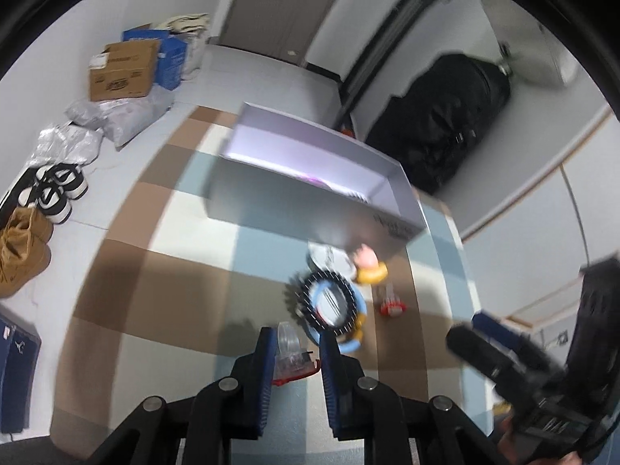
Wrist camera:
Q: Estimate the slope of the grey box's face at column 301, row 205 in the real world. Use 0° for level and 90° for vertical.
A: 89°
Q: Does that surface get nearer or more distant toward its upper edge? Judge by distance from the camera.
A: nearer
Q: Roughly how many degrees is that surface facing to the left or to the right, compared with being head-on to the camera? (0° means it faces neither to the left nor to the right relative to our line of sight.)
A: 1° right
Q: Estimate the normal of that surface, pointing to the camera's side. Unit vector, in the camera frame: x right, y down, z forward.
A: x=0.03, y=0.78, z=-0.63
